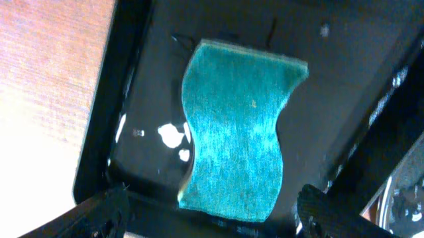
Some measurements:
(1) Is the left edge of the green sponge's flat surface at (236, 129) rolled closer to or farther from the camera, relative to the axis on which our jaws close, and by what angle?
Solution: 0 degrees
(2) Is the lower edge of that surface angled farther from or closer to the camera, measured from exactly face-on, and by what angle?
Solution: 20 degrees farther from the camera
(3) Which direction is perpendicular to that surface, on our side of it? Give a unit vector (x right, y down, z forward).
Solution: (-0.01, 0.30, -0.95)
